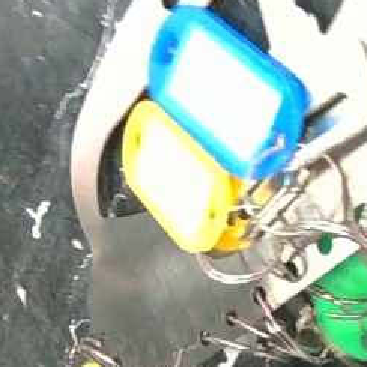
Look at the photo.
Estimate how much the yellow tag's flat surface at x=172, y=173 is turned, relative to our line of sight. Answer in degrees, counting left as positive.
48

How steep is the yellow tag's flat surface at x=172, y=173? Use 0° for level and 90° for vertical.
8°

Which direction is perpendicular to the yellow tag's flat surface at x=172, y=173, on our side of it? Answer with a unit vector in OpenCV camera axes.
(-0.73, 0.06, -0.68)

